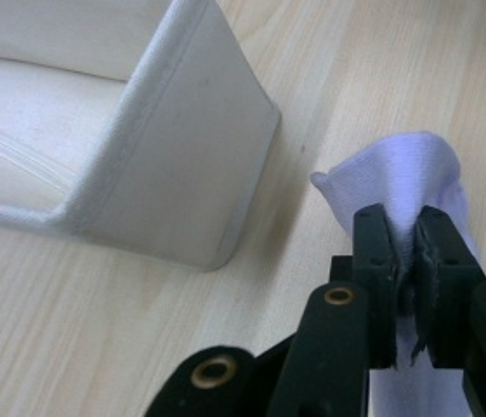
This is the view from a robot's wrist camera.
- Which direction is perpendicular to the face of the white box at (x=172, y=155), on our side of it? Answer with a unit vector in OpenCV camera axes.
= x=0.87, y=0.27, z=-0.42
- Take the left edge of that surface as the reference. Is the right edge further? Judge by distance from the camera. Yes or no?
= Yes.
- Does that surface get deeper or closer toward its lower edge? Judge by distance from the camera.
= Deeper.
